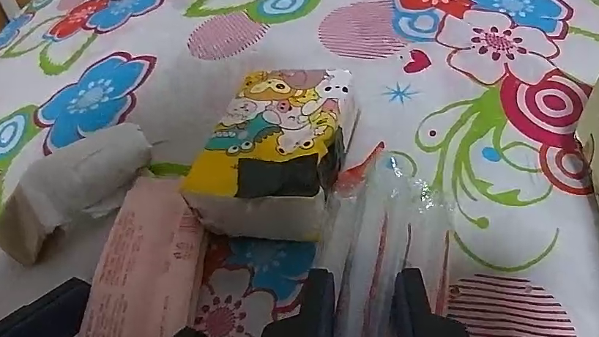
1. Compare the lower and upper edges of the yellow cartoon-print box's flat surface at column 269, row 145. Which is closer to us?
the lower edge
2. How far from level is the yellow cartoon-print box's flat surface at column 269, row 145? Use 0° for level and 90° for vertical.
1 degree
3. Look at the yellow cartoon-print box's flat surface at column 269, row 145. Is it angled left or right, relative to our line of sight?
left
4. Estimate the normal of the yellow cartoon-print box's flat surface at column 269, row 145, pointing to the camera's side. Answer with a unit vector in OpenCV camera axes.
(-0.20, -0.65, -0.73)
